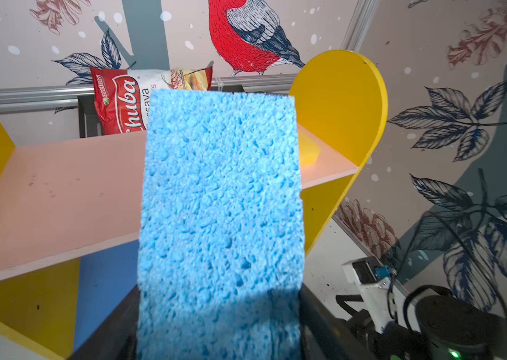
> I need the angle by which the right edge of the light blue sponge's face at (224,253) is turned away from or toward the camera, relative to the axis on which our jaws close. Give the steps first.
Normal (right, down, forward): x=0.23, y=-0.13, z=-0.97
Line between the fingertips: x=0.98, y=-0.01, z=0.18
Result: 3° away
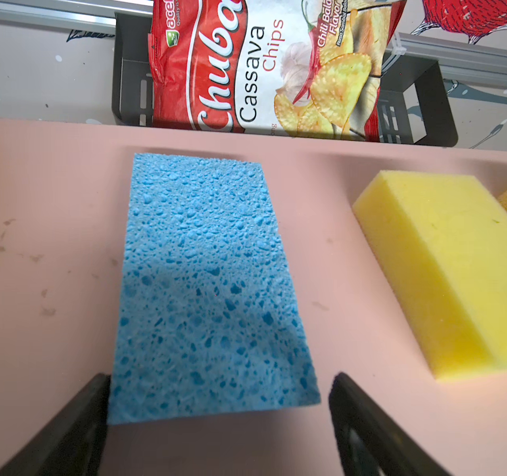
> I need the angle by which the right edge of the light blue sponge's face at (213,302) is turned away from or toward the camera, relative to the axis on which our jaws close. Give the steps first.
Normal (right, down, forward): x=0.25, y=-0.57, z=-0.78
Line between the fingertips: x=0.99, y=-0.01, z=0.14
Result: 8° away
